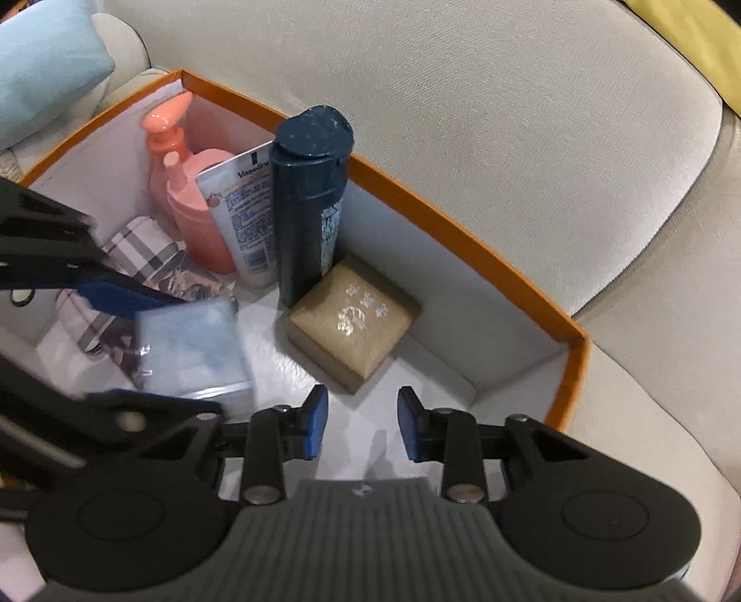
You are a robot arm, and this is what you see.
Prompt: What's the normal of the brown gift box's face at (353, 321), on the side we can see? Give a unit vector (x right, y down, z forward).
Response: x=0.22, y=-0.44, z=-0.87

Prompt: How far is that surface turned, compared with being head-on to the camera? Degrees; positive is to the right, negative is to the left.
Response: 11

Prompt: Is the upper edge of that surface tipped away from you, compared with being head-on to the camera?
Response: Yes

